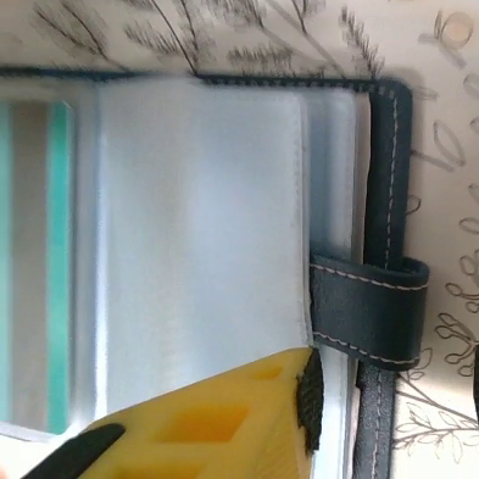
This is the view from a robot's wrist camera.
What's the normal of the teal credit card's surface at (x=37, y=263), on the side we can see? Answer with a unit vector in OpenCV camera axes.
x=-0.52, y=0.15, z=-0.84

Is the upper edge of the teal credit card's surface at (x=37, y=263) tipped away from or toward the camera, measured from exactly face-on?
Toward the camera

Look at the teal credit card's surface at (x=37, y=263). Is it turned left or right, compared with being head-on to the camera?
Left

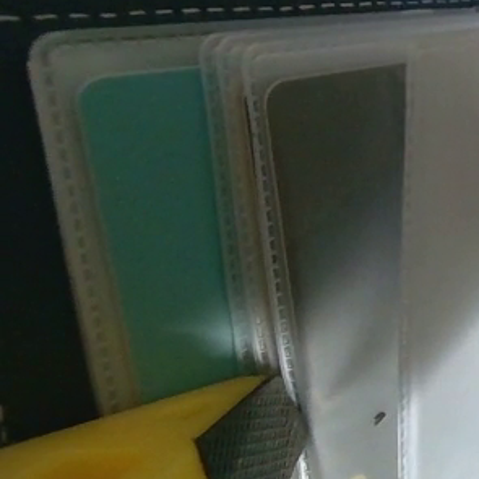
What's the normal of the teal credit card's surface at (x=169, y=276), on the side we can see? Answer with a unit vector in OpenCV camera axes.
x=0.17, y=0.35, z=-0.92

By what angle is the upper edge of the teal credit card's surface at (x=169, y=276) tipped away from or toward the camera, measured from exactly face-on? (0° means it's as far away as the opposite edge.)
Toward the camera by 23 degrees

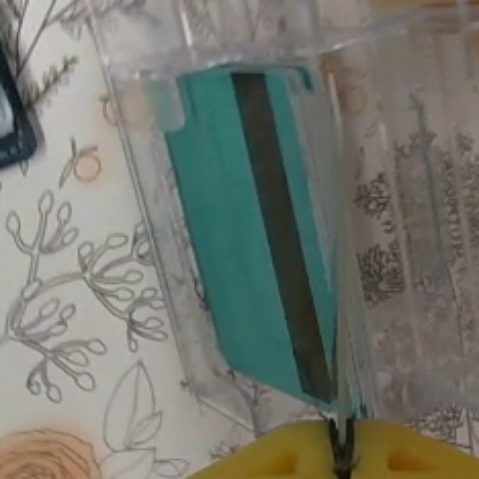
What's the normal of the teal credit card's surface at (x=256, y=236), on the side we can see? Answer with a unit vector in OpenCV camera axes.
x=-0.77, y=0.38, z=-0.52

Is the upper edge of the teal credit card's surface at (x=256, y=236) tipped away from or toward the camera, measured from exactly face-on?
Toward the camera

